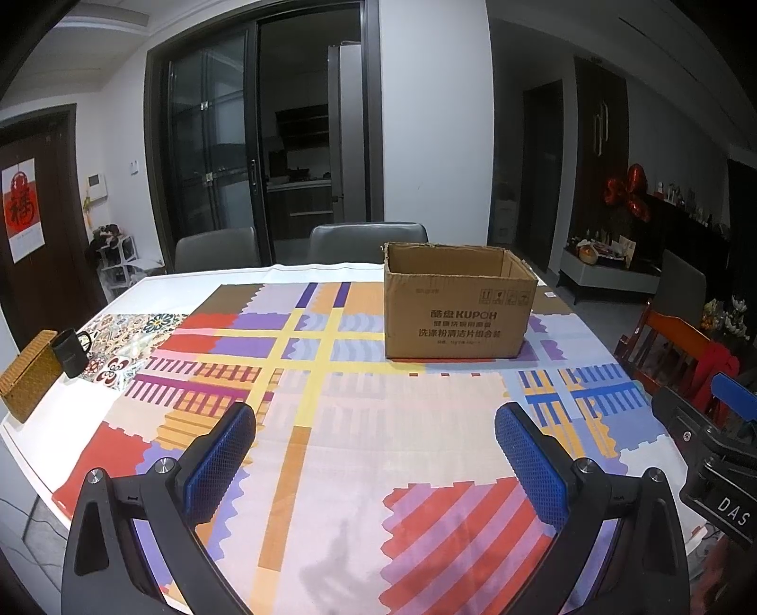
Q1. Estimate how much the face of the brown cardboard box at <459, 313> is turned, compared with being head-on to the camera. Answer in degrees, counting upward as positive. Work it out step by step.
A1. Normal (right, down, forward): (-0.05, 0.51, -0.86)
Result: -32

